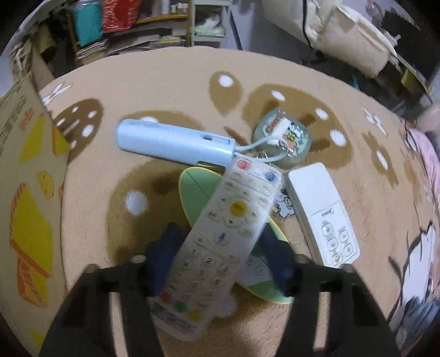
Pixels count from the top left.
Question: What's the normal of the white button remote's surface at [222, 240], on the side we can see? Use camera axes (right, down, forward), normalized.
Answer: x=0.04, y=-0.44, z=-0.90

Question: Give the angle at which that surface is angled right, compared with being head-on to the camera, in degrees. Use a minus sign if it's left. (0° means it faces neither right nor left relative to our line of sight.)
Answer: 3

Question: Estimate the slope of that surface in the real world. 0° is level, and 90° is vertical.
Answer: 5°.

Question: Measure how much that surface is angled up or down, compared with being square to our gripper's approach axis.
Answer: 40° up.

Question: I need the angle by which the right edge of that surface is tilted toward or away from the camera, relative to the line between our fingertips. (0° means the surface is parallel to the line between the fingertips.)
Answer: 1° away from the camera.

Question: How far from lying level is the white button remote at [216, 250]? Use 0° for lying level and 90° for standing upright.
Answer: 2°.

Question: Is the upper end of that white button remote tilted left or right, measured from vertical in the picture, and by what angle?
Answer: 27° right.

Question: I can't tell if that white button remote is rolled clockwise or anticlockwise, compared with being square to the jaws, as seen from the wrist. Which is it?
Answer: Clockwise.

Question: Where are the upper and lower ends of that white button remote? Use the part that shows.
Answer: [257, 160] and [169, 334]

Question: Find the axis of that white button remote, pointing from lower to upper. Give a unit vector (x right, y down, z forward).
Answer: x=0.43, y=-0.80, z=0.41

